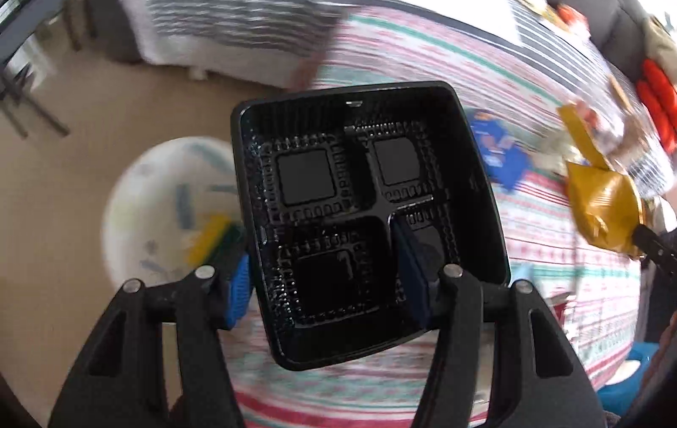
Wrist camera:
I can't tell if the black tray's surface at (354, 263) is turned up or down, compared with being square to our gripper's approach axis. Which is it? up
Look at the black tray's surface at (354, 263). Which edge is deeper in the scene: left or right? right
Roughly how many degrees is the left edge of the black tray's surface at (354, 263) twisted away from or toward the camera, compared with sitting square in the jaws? 5° toward
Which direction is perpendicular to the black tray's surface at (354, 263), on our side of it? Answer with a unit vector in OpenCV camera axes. (0.13, -0.05, -0.99)
